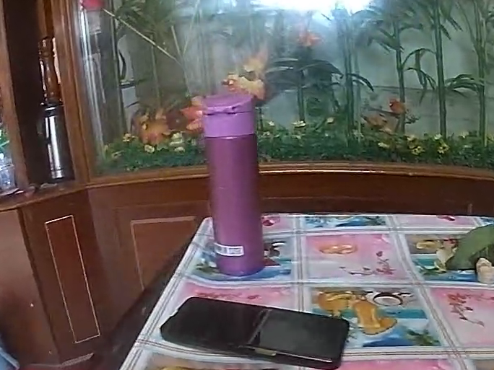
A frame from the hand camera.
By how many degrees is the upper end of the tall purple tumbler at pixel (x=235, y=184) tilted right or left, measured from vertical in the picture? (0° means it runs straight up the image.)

6° left

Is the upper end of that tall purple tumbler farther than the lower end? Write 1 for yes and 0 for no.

0

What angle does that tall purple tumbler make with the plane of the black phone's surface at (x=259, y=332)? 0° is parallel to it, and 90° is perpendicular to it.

85°

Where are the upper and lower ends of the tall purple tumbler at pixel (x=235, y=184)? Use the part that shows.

(x=224, y=94) and (x=244, y=276)

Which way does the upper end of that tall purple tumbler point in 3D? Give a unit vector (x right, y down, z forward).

x=-0.09, y=-0.97, z=-0.21

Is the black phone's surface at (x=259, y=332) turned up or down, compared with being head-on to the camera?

up

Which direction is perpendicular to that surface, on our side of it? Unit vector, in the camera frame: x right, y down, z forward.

x=-0.02, y=-0.97, z=-0.25

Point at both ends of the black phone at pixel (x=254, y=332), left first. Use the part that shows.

(x=162, y=316) and (x=347, y=348)

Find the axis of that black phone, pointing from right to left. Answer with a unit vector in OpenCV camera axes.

x=-0.95, y=-0.05, z=0.31

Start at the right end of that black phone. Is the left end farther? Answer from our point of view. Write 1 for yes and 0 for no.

1

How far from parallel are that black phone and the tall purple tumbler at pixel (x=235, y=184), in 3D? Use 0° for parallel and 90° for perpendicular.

86°

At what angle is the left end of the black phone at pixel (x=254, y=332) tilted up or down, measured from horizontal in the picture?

10° up

